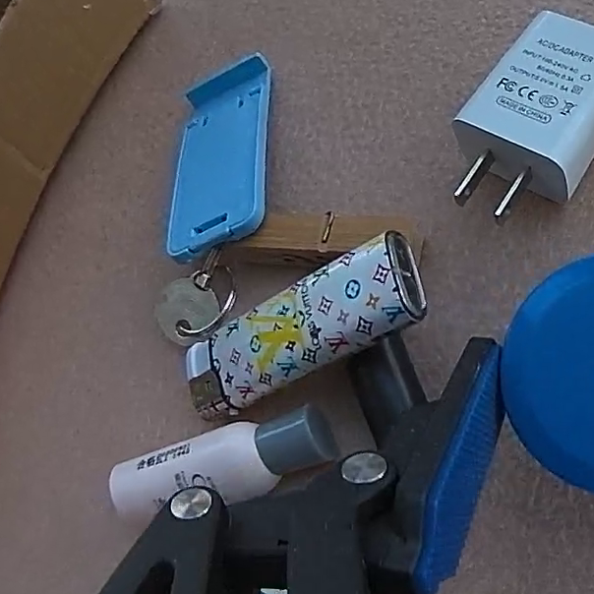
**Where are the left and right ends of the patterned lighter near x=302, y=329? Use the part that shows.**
x=187, y=394 and x=419, y=264

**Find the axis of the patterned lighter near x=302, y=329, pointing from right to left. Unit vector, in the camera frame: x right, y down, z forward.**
[-0.70, 0.40, 0.59]

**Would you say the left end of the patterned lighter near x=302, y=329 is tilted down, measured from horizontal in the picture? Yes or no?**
yes

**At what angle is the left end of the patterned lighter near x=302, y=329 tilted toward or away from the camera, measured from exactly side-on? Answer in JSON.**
{"direction": "away", "degrees": 40}

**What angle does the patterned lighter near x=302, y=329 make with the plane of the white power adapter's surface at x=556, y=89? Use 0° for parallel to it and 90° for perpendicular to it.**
19°

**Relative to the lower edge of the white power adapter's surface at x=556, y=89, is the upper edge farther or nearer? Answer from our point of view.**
farther

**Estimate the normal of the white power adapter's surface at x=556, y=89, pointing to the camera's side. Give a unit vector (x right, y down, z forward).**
[-0.43, -0.33, -0.84]

